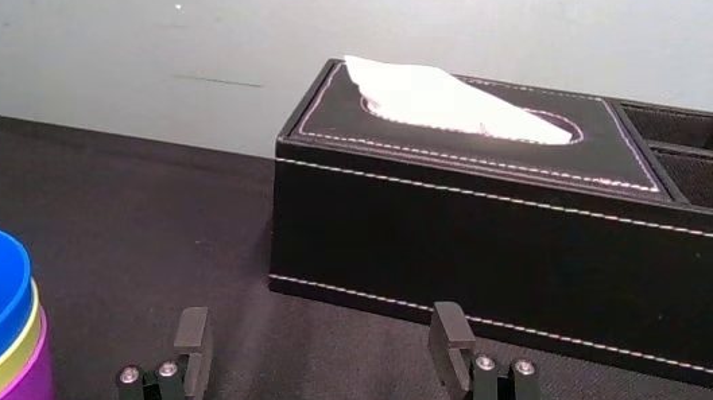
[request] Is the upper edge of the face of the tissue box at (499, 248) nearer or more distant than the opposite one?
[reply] Nearer
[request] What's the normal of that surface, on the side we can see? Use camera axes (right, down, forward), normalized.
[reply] [-0.16, 0.53, -0.83]
